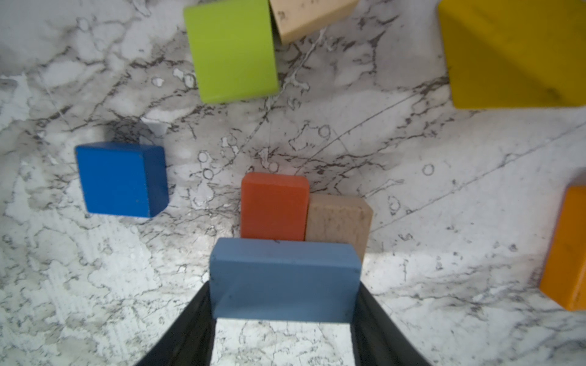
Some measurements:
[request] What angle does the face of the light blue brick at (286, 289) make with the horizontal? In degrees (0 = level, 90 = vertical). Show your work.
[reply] Normal (right, down, forward): x=0.02, y=0.29, z=-0.96
Up: x=0.01, y=0.31, z=-0.95
Result: 2 degrees
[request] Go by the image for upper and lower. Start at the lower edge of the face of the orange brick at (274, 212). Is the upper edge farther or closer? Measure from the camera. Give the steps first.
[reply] Normal (right, down, forward): x=0.01, y=0.30, z=-0.95
Result: Closer
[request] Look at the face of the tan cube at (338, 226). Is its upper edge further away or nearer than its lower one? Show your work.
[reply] Normal (right, down, forward): x=0.01, y=0.31, z=-0.95
Result: Nearer
